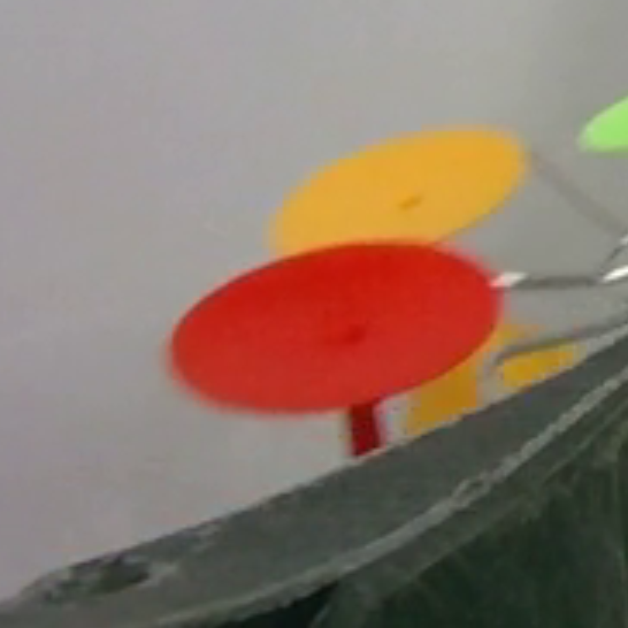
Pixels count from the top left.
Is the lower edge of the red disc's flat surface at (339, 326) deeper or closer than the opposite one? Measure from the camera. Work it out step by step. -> Normal (right, down, forward): x=-0.22, y=-0.79, z=-0.58
Result: Closer.
